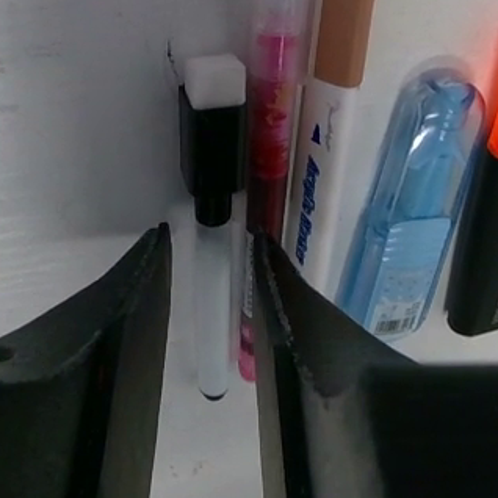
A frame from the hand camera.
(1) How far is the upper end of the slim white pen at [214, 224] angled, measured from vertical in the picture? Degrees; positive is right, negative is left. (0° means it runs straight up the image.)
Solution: -1
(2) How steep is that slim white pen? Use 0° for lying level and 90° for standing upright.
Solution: 3 degrees.
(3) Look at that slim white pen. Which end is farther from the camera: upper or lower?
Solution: Lower.
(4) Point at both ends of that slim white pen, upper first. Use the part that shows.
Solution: [213, 55] and [217, 400]
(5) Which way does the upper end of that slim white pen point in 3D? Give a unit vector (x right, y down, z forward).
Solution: x=0.03, y=-0.71, z=-0.71
